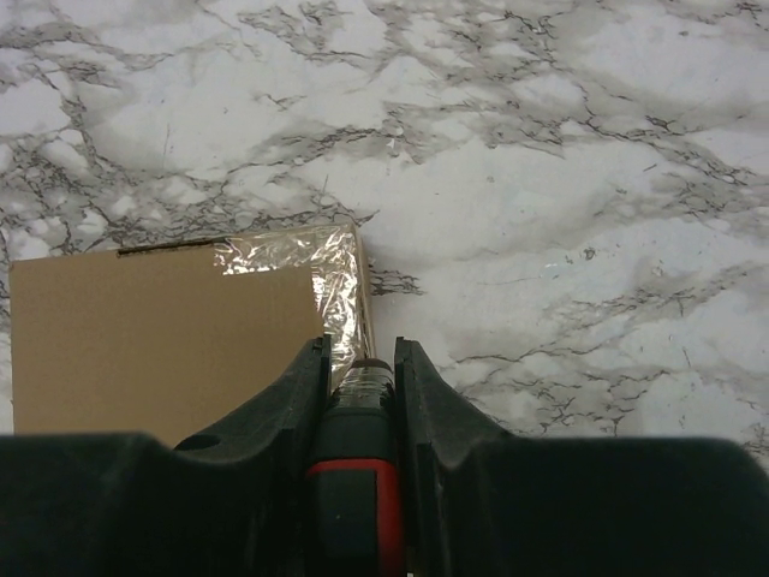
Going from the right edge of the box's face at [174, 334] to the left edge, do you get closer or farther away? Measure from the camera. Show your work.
Normal (right, down, forward): (-0.07, -0.08, -0.99)
Result: Farther away.
